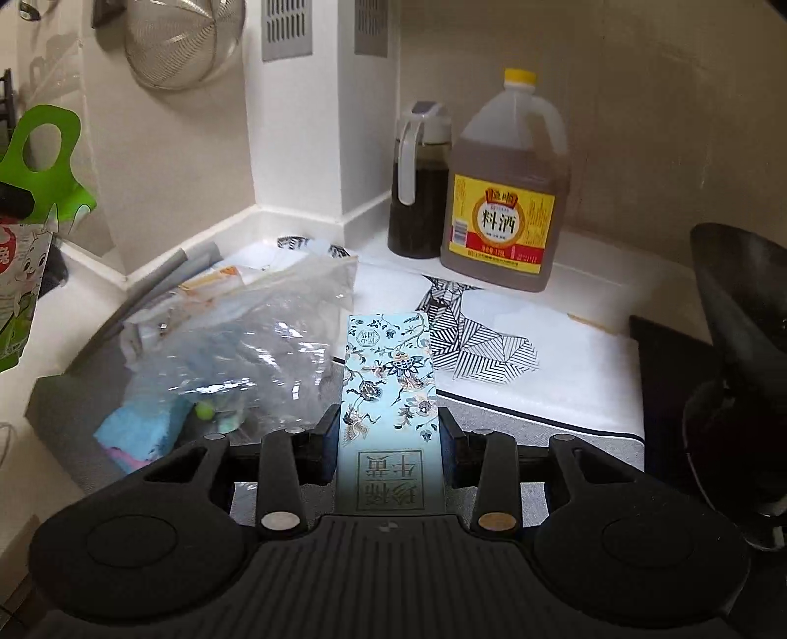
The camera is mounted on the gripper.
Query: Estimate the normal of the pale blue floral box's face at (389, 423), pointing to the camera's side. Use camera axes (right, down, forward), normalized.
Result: x=-0.03, y=-0.70, z=-0.71
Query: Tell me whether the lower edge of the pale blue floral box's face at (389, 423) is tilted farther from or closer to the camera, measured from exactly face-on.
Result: Closer.
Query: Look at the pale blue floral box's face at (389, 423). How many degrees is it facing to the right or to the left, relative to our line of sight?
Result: Left by 3°.
